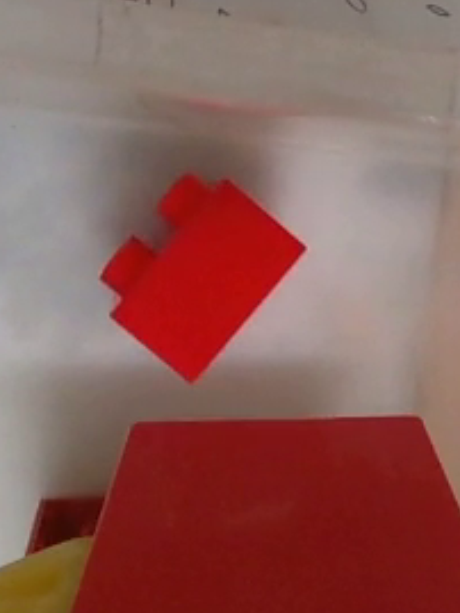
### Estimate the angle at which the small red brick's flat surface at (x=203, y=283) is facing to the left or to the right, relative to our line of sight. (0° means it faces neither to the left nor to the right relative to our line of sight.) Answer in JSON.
{"direction": "right", "degrees": 4}

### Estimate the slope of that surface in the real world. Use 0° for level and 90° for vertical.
1°.

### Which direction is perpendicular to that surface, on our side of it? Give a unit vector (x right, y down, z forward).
x=0.11, y=0.12, z=-0.99

